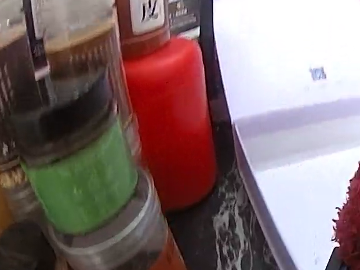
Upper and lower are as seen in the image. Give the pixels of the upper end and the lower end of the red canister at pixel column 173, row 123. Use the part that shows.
column 162, row 39 and column 192, row 205
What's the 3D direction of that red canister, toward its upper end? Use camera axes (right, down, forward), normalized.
x=-0.19, y=-0.88, z=-0.43
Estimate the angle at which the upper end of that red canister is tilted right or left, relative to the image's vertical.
left by 10°
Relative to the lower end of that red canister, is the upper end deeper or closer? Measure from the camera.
closer
